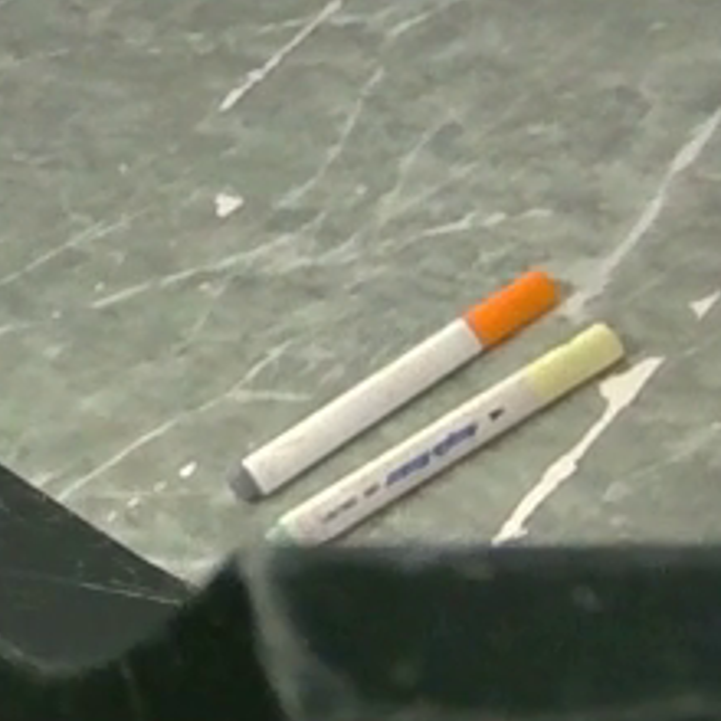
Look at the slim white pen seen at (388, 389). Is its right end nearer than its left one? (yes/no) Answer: no
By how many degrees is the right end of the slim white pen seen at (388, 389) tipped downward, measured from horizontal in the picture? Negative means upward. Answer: -33
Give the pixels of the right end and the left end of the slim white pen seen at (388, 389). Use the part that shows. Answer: (553, 280) and (234, 491)
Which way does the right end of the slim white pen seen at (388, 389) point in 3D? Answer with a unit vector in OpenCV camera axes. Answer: x=0.79, y=-0.57, z=0.21
